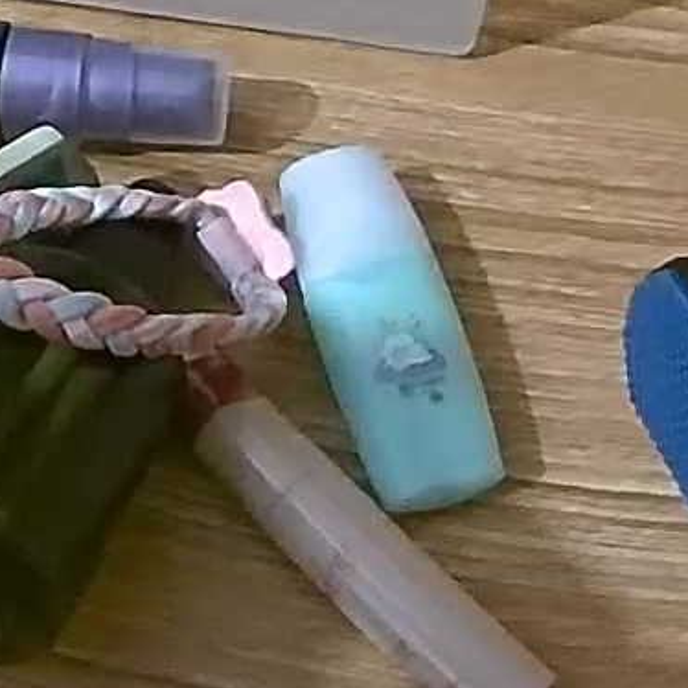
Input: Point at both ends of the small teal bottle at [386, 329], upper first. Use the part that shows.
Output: [325, 150] and [445, 507]
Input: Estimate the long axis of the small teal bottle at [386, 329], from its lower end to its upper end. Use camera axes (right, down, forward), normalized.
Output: (-0.27, -0.86, 0.44)
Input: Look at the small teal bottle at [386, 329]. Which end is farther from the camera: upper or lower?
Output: upper
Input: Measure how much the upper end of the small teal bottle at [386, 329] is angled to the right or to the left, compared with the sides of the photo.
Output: left by 19 degrees
